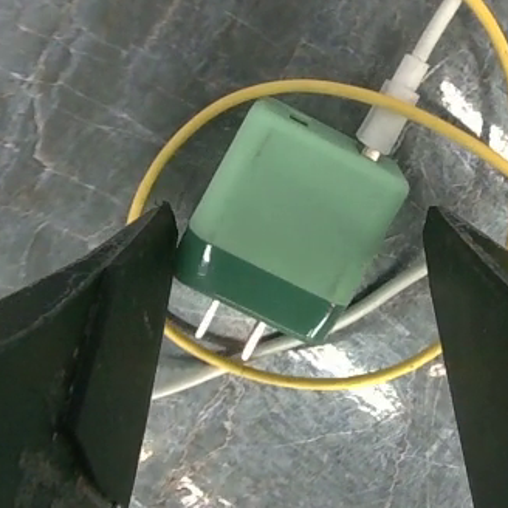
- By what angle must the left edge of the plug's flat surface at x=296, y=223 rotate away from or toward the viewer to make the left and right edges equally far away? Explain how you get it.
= Normal (right, down, forward): x=-0.08, y=0.38, z=-0.92
Result: turn it 1° toward the viewer
